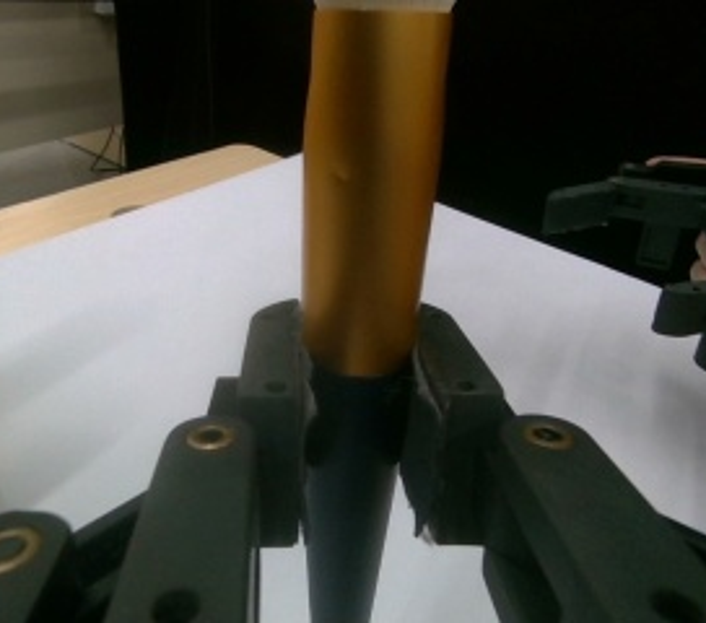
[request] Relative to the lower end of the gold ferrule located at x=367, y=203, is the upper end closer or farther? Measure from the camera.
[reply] closer
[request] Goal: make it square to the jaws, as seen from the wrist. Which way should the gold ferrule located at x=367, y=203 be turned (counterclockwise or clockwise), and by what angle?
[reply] turn it CCW by 1°
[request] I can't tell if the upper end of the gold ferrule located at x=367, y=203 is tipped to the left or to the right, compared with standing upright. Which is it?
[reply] left
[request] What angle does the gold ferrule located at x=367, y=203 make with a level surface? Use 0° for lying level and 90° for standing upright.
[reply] 75°
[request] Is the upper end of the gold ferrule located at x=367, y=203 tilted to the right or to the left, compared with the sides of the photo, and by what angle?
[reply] right by 4°
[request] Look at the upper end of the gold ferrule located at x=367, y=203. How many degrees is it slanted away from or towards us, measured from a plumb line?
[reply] away by 12°
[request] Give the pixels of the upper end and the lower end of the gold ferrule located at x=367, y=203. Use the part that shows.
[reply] x=381, y=11 and x=354, y=375
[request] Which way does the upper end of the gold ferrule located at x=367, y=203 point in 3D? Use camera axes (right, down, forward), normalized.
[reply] [0.07, -0.93, -0.36]
